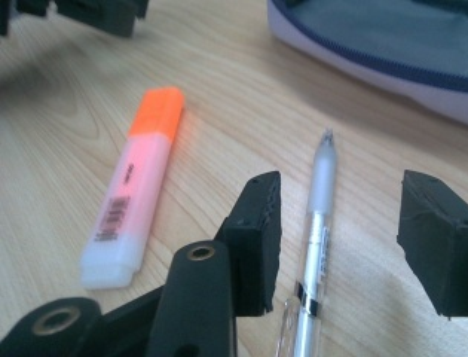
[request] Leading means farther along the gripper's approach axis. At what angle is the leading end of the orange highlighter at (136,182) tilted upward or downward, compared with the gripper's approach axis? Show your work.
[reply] Ends: upper (167,85); lower (103,289)
Axis, lower to upper (right, down, forward): (0.08, -0.82, 0.57)
Fingers: (0.22, -0.31, 0.92)
Result: Up by 37 deg.
